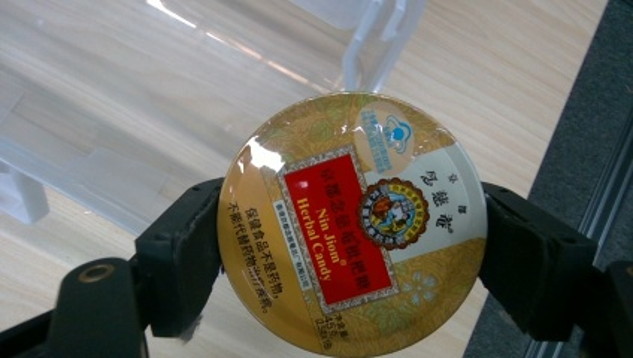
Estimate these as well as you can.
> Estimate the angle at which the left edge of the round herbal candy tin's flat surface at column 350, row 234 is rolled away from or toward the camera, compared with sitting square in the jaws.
0 deg
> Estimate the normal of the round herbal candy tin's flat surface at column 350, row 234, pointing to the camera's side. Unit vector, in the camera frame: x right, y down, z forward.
x=0.01, y=0.00, z=-1.00
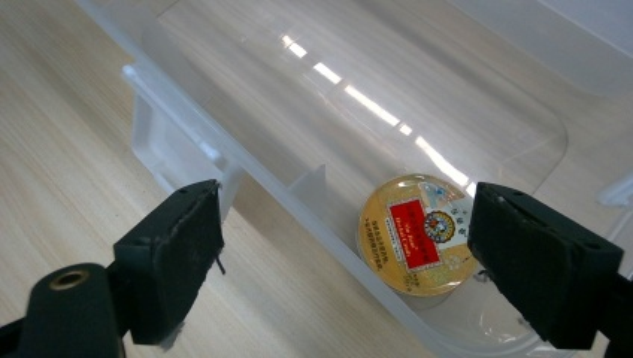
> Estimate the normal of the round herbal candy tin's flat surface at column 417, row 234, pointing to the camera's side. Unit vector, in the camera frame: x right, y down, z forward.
x=-0.06, y=-0.29, z=-0.96
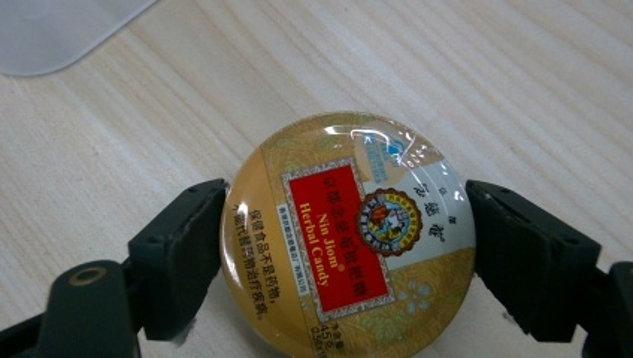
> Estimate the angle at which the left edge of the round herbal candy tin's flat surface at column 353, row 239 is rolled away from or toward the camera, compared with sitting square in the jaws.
1 deg toward
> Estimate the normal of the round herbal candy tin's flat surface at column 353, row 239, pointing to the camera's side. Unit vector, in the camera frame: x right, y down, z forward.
x=0.02, y=-0.14, z=-0.99
